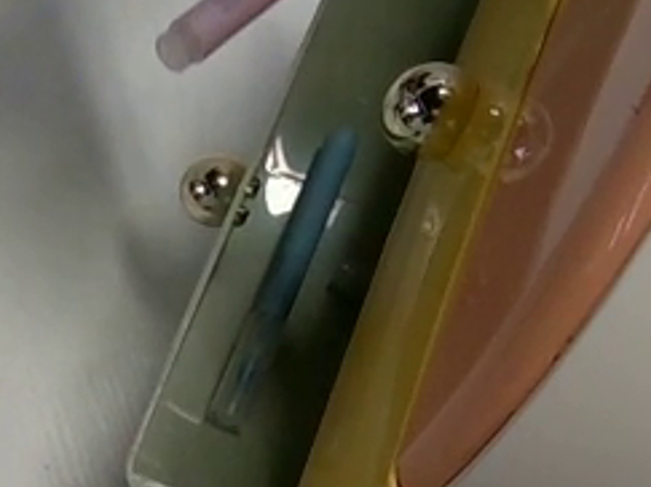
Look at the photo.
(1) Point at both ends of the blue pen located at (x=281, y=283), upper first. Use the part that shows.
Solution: (x=344, y=128) and (x=221, y=428)
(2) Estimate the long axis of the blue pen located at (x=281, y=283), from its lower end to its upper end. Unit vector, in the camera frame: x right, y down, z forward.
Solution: x=0.31, y=-0.84, z=0.44
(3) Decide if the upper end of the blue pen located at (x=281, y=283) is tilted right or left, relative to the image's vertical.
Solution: Right.
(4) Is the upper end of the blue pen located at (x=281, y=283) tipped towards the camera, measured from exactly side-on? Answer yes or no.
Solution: No.
